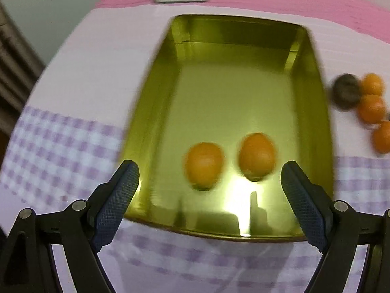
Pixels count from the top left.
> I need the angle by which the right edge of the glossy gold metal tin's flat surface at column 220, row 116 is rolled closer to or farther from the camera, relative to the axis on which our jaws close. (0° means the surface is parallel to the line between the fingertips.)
3° closer.
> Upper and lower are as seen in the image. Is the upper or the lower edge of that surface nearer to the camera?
Lower.
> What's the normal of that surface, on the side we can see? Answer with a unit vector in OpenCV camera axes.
[-0.10, -0.34, -0.94]
